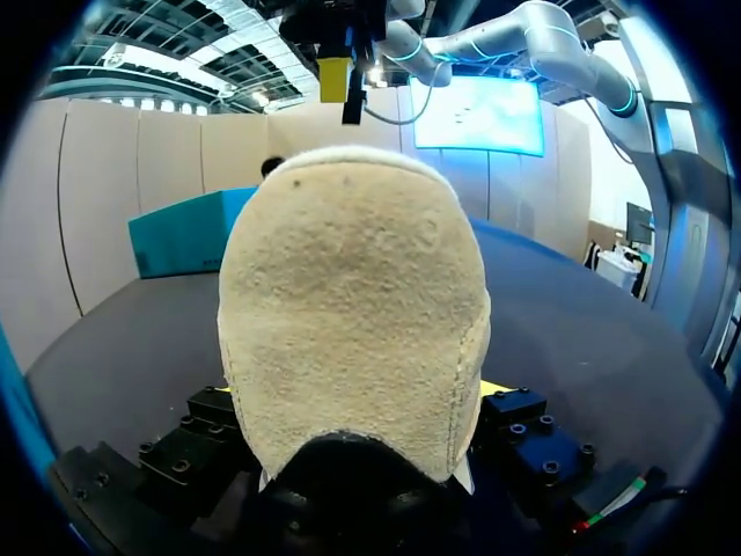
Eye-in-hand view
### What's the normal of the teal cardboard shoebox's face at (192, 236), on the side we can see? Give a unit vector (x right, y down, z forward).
x=0.03, y=0.39, z=-0.92

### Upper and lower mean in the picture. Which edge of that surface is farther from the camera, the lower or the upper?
Lower

